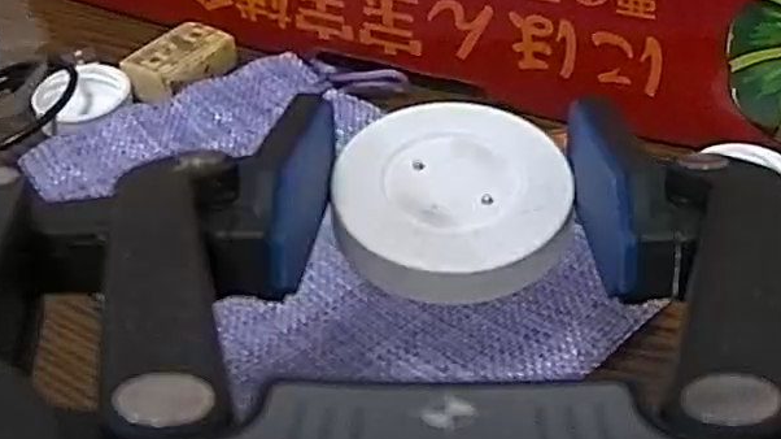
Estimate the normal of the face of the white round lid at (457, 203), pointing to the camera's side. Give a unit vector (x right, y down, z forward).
[-0.12, -0.50, -0.86]
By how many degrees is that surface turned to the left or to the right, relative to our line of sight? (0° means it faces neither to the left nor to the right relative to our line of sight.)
5° left
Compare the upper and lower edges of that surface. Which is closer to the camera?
lower
